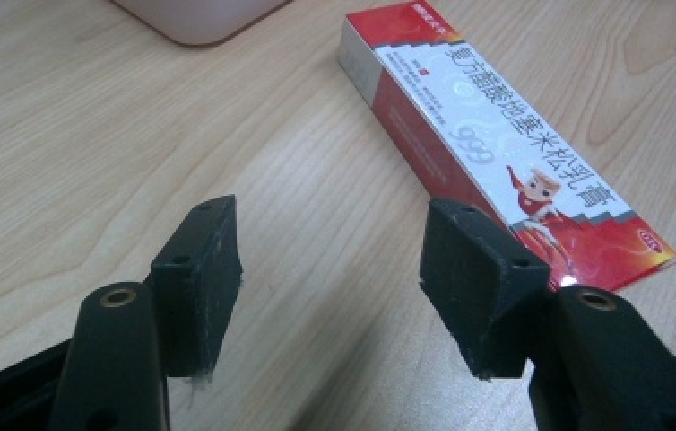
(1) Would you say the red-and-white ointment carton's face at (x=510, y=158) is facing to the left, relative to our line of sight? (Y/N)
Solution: N
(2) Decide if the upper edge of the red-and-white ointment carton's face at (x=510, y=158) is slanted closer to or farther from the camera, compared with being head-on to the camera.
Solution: Farther from the camera.
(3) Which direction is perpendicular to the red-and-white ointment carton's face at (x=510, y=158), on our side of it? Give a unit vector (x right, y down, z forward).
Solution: (0.10, -0.51, -0.85)
